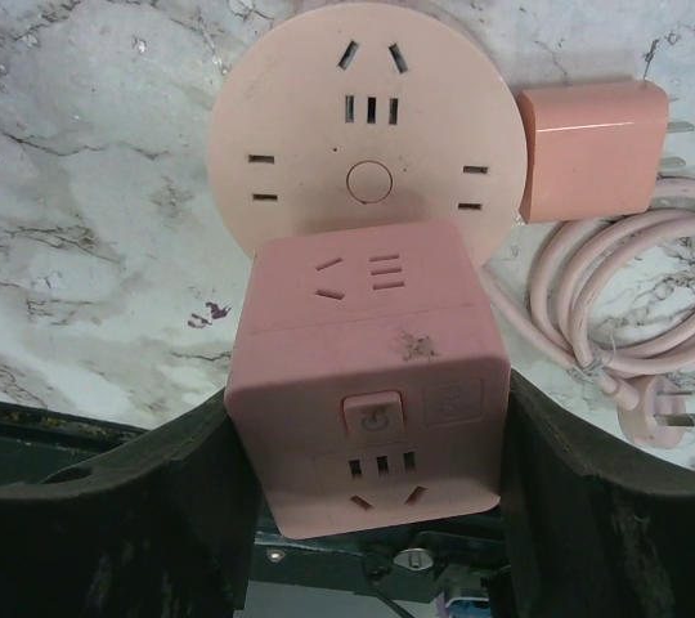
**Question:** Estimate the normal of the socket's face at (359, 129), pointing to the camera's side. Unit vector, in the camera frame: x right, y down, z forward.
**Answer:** x=-0.05, y=0.61, z=-0.79

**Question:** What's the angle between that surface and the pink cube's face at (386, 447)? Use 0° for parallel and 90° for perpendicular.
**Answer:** 6°

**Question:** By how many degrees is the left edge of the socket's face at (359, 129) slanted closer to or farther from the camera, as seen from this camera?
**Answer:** 2° farther from the camera

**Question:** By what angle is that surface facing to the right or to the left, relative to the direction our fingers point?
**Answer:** 3° to the right

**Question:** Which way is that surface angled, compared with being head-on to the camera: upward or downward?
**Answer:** downward

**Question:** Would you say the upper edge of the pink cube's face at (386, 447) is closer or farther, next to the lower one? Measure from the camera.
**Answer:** closer

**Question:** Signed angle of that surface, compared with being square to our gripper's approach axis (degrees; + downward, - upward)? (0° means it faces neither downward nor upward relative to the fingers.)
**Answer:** -14

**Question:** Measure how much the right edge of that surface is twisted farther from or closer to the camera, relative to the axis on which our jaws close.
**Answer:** 8° farther from the camera

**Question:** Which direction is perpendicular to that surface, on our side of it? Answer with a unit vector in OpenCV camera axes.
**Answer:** x=0.04, y=0.57, z=-0.82

